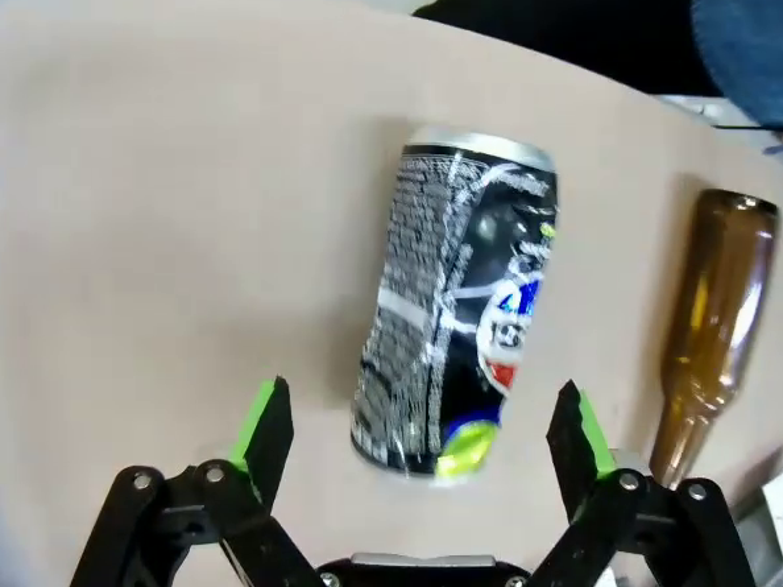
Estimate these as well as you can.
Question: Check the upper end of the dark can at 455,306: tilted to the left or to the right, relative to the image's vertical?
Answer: right

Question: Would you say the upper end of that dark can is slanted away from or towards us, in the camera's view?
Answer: towards

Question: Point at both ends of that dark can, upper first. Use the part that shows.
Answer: 481,133 and 422,477

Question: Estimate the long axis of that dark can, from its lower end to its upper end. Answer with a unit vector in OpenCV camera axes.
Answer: x=0.13, y=-0.97, z=-0.22

